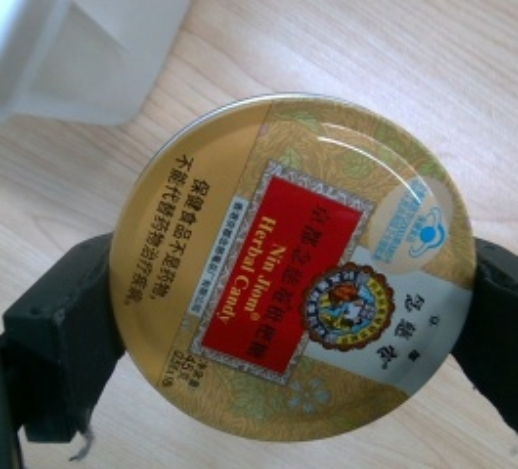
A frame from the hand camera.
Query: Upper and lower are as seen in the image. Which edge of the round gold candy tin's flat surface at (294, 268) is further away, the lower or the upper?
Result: the lower edge
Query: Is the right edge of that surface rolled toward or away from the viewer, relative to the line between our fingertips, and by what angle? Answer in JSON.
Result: {"direction": "none", "degrees": 0}
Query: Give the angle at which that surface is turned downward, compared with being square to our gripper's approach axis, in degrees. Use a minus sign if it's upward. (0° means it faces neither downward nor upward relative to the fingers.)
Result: -4
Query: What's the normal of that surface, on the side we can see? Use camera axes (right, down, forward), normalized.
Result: [0.03, 0.25, -0.97]
